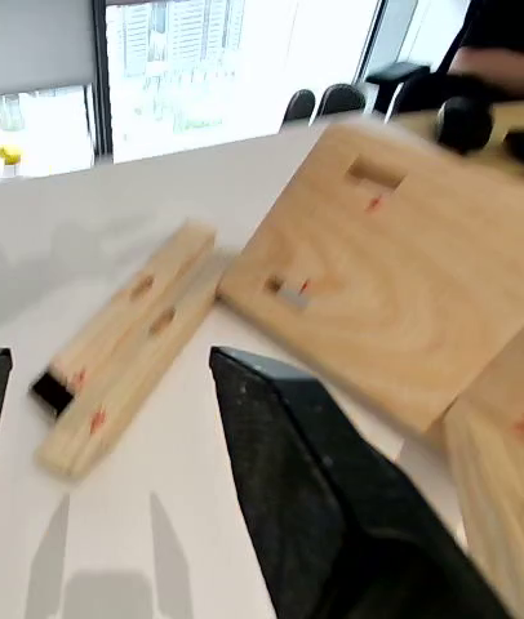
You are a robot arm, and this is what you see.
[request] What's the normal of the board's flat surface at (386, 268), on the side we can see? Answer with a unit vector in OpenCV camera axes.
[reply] (-0.33, -0.04, -0.94)
